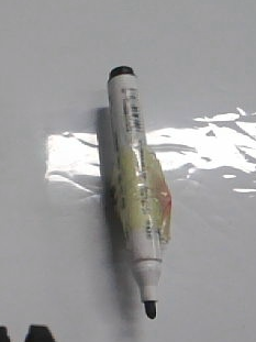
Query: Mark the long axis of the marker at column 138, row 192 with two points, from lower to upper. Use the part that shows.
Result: column 158, row 317 and column 119, row 66
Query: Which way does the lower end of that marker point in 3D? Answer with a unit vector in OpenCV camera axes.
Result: [0.14, 0.92, -0.36]
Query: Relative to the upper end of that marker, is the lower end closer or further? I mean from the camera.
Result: Closer
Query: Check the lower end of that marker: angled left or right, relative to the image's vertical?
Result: Right
